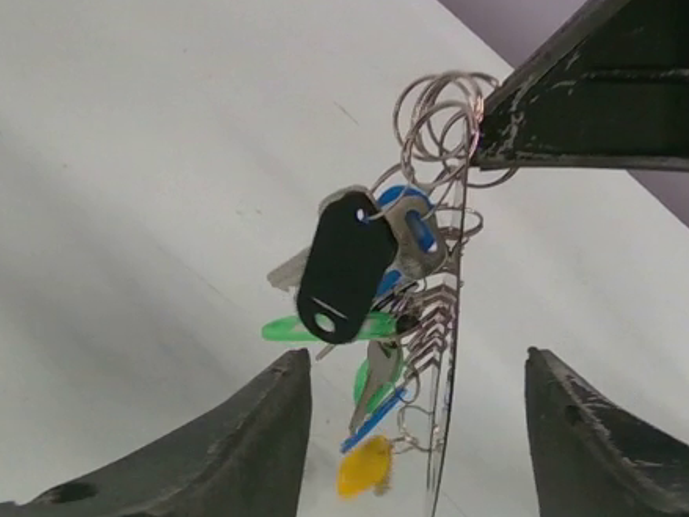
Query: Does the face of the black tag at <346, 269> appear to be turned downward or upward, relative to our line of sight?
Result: down
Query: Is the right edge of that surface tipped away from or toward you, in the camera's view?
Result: toward
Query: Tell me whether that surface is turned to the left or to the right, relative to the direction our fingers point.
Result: left
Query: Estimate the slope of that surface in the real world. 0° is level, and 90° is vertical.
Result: 63°
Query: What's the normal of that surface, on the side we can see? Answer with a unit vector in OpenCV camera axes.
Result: x=-0.26, y=0.21, z=-0.94
